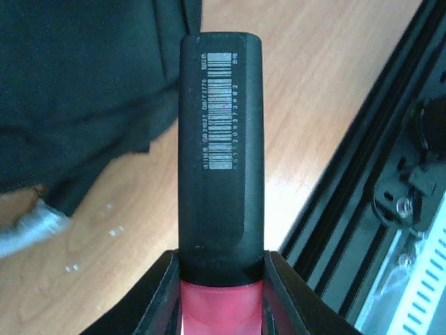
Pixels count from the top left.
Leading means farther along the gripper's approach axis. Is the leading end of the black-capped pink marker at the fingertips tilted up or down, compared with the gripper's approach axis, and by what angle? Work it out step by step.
Ends: upper x=217, y=32; lower x=221, y=334
Axis, lower to upper (right, down, forward): x=-0.01, y=-1.00, z=0.00
Fingers: x=0.00, y=-0.41, z=0.91
Result: 66 degrees up
